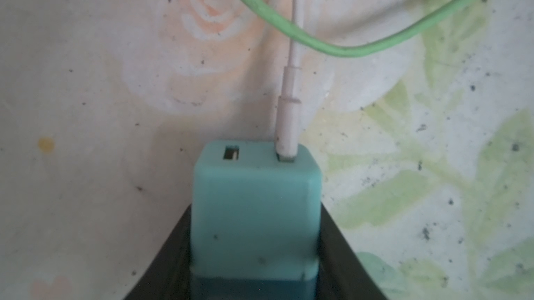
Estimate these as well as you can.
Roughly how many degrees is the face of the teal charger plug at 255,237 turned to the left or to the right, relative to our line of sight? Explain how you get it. Normal (right, down, forward): [0.06, 0.32, -0.94]
Result: to the right by 1°
